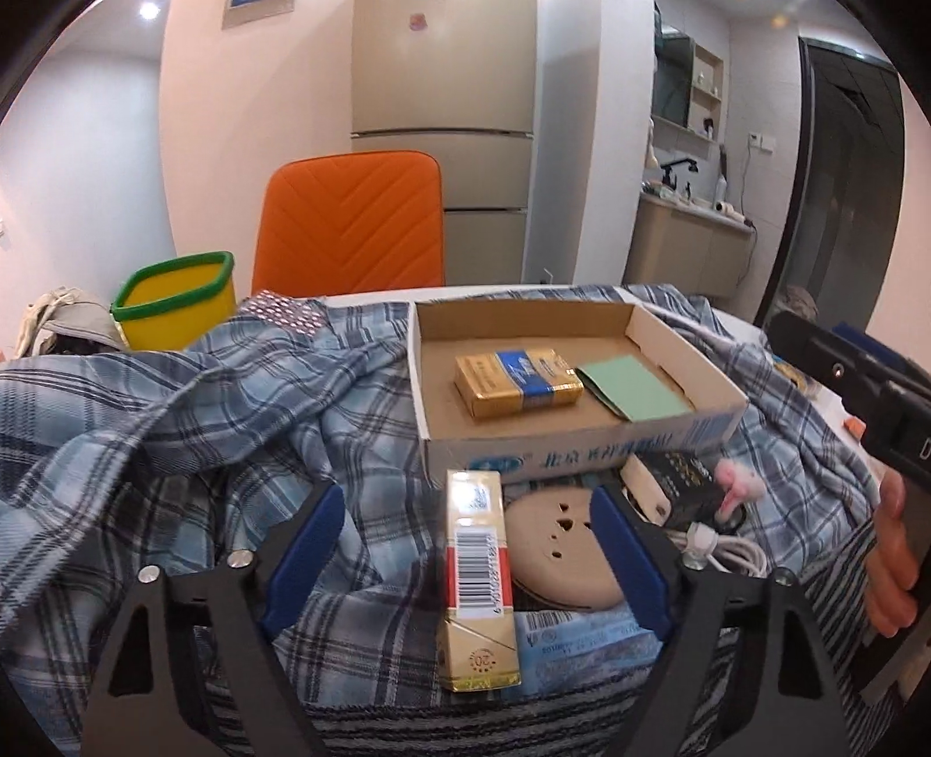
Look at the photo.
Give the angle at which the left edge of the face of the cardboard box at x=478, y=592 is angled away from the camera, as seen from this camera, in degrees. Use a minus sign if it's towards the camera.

-10

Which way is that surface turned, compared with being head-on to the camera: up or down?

up

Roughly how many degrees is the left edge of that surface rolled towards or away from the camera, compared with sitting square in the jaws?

towards by 8 degrees

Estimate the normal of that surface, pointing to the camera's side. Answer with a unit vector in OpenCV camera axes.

x=0.15, y=-0.73, z=-0.66

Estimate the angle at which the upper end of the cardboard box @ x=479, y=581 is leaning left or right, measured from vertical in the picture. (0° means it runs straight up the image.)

left by 4 degrees

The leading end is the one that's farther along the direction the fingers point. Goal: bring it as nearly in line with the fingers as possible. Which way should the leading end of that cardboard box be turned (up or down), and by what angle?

turn it down by 29 degrees

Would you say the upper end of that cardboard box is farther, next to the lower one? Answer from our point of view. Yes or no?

yes

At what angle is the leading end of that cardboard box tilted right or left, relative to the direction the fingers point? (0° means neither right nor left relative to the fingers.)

left by 2 degrees

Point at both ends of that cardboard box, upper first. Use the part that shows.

x=472, y=470 and x=485, y=690

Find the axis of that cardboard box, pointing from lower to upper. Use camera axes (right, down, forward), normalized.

x=-0.04, y=-0.67, z=0.74

